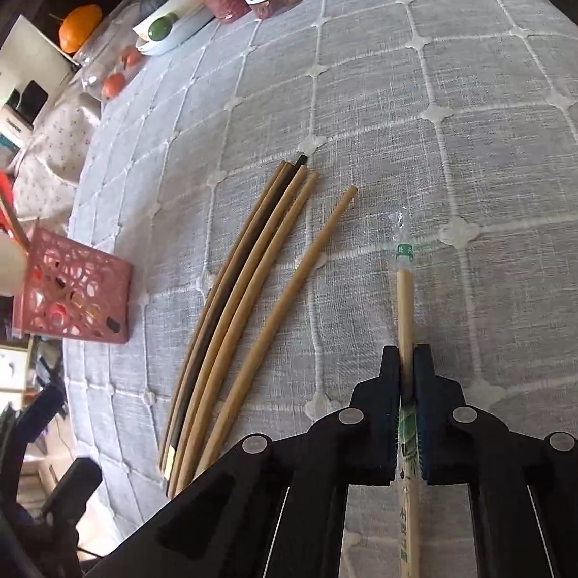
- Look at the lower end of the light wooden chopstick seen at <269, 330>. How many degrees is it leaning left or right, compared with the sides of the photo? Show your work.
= Ends: lower <201, 478>; upper <355, 187>
Result: 28 deg left.
